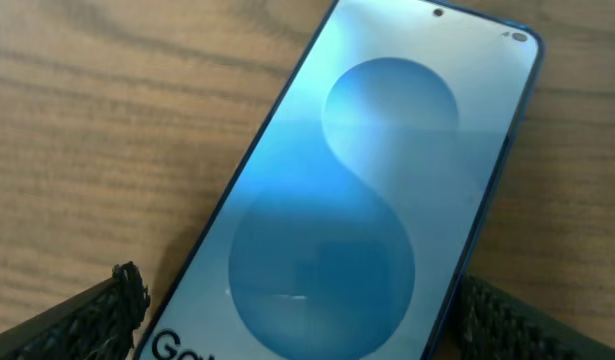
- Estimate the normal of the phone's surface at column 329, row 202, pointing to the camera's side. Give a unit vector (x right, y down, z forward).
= [-0.05, -0.25, -0.97]
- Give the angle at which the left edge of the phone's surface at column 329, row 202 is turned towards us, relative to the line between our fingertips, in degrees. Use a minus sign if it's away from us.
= -5
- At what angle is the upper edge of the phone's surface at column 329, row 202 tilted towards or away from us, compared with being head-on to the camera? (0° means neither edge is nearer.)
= Away from us by 10 degrees.
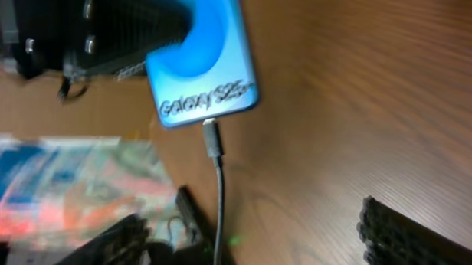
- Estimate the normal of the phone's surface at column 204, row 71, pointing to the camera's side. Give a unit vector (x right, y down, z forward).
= [-0.36, 0.21, -0.91]
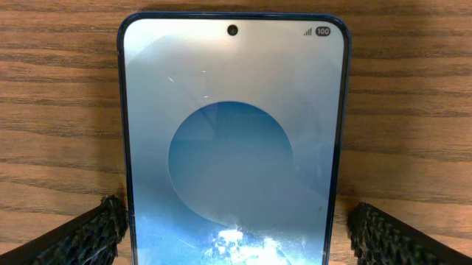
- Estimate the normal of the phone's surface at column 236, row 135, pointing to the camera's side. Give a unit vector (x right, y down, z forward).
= [-0.01, 0.19, -0.98]
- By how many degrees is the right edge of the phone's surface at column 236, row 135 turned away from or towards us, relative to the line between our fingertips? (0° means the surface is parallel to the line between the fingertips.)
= 0 degrees.
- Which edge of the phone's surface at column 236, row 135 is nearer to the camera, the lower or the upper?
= The upper edge.
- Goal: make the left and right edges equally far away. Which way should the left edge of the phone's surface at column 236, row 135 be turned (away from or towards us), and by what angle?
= Turn it towards us by 1 degree.
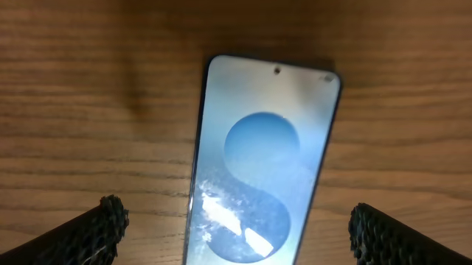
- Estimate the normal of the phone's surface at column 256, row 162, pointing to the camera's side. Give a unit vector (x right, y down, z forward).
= [0.07, 0.26, -0.96]
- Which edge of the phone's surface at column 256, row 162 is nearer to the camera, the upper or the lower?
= The upper edge.
